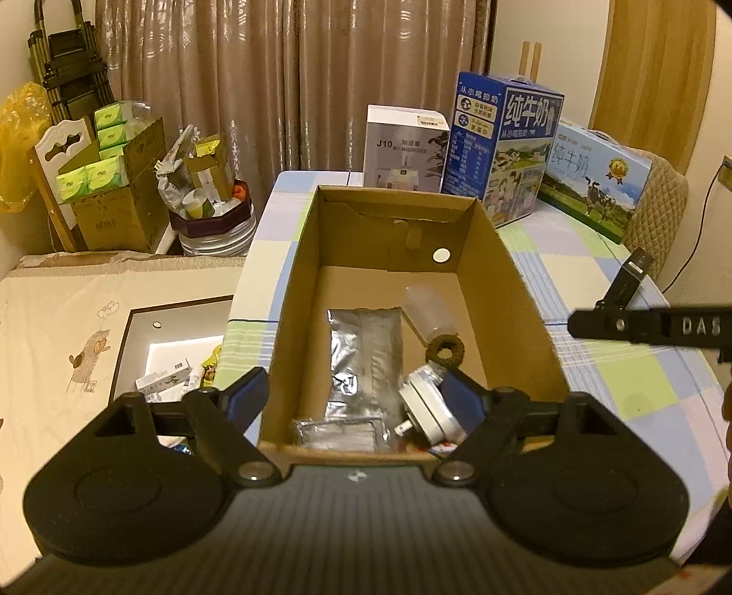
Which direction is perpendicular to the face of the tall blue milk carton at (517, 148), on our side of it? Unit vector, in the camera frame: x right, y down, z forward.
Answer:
(0.56, 0.59, -0.57)
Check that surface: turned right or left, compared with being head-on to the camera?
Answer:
right
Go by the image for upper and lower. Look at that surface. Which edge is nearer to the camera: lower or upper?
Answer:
the upper edge
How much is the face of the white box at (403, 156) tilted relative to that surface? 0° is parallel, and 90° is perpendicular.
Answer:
36 deg
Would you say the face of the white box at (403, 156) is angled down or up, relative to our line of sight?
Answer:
down
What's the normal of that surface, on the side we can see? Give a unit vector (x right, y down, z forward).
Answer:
(-0.02, 0.70, -0.72)
